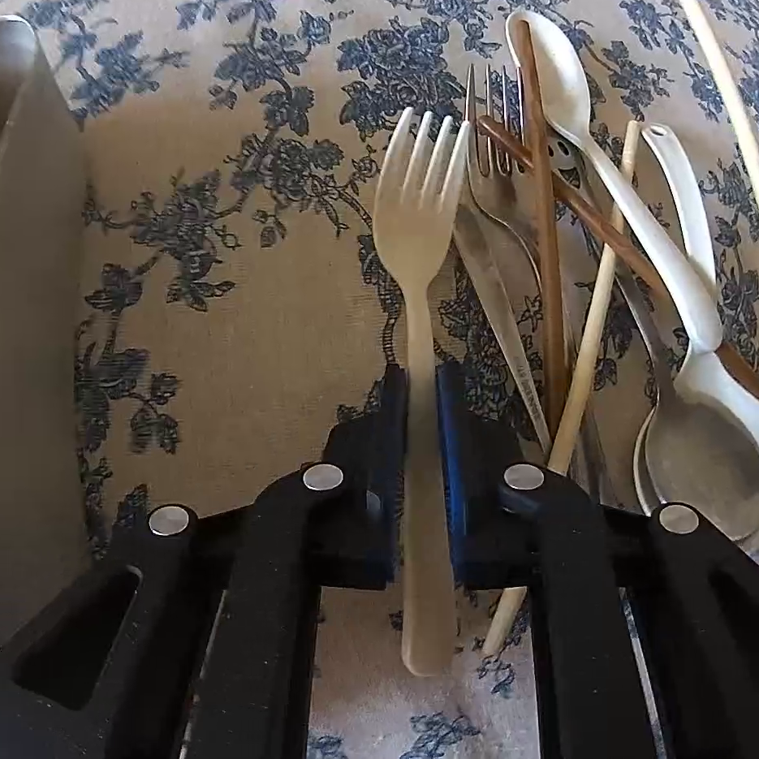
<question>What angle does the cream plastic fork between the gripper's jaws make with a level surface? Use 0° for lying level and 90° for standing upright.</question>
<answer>2 degrees</answer>
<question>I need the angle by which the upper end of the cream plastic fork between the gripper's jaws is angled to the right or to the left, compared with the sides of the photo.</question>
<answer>Left by 2 degrees</answer>
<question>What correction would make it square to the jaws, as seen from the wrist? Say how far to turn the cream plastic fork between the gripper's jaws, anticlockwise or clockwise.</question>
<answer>Turn it clockwise by 3 degrees</answer>
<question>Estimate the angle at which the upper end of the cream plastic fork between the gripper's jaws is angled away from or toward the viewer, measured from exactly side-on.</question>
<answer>Away by 17 degrees</answer>
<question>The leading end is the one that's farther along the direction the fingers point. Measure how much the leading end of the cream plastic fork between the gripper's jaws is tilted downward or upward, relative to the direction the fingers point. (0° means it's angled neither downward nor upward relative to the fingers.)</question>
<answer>Up by 47 degrees</answer>
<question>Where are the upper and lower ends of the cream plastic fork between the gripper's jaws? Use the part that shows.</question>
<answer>412,107 and 432,674</answer>
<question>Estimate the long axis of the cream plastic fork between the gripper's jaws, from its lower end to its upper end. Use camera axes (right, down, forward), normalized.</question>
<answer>(0.00, -0.97, 0.23)</answer>
